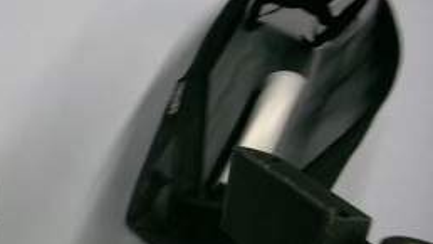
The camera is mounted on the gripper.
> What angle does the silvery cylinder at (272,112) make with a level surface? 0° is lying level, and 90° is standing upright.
9°
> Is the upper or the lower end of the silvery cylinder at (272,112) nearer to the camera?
the lower end
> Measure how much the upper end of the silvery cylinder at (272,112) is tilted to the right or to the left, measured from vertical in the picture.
25° to the right
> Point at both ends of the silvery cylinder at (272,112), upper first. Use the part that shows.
(291,71) and (253,151)
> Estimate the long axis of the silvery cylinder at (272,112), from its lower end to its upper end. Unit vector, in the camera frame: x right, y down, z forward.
x=0.39, y=-0.80, z=0.45
